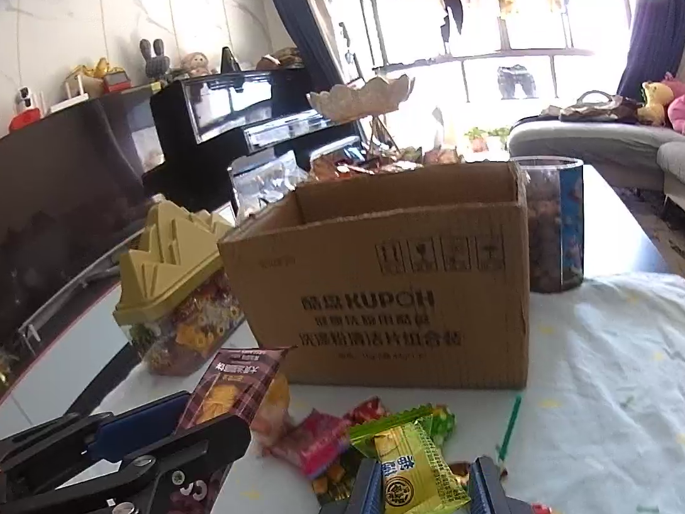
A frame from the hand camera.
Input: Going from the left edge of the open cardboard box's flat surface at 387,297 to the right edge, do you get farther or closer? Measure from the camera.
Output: closer
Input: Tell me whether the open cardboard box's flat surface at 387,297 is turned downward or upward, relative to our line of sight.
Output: down
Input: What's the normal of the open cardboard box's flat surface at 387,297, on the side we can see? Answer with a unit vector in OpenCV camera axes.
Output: (-0.36, 0.45, -0.82)
